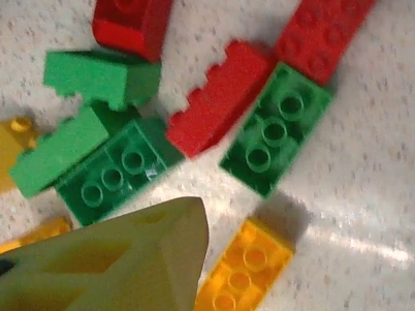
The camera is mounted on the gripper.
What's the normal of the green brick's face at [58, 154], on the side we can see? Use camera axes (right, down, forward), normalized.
x=-0.41, y=0.25, z=-0.88

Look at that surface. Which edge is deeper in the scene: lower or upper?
Lower.

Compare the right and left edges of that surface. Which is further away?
Left.

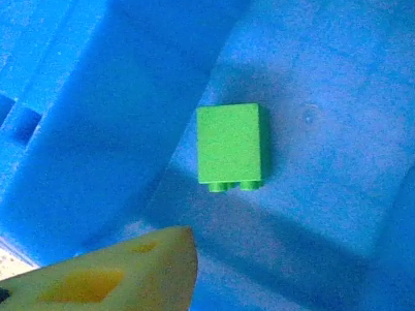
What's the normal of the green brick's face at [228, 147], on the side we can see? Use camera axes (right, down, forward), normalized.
x=-0.31, y=0.01, z=-0.95

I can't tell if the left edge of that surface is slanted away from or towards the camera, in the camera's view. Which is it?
Away.

